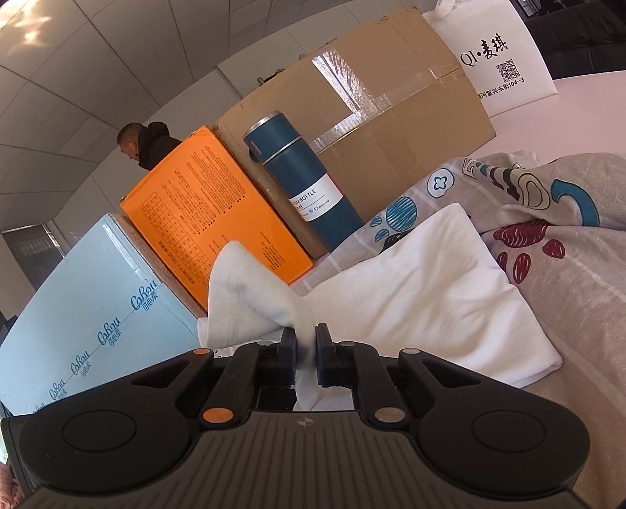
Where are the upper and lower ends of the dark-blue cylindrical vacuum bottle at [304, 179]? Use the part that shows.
[260, 119] and [346, 240]
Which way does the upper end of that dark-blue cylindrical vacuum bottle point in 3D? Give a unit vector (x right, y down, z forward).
[-0.56, -0.77, -0.31]
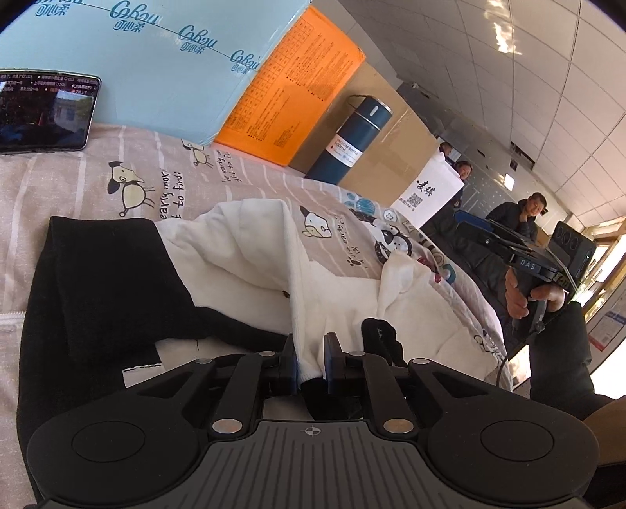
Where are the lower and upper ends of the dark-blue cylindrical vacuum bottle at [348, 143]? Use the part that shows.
[315, 185] and [382, 102]
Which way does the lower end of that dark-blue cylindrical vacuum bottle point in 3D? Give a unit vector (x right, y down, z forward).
[-0.58, 0.70, 0.43]
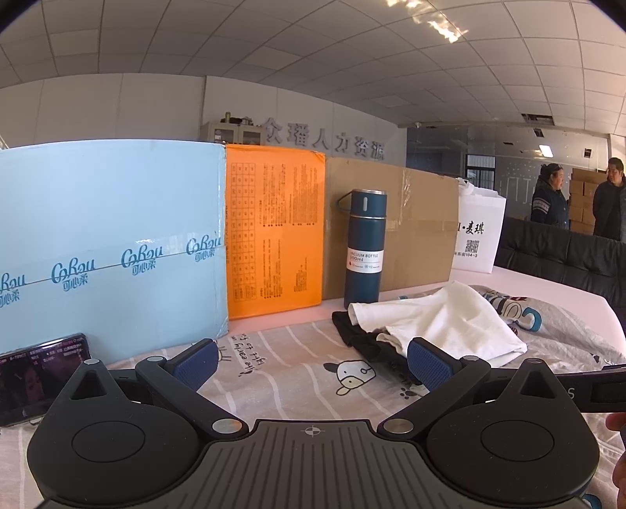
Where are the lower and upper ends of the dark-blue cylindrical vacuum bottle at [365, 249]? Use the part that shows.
[359, 309] and [369, 189]
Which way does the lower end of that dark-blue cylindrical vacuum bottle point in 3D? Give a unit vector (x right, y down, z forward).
[-0.04, 0.97, 0.22]
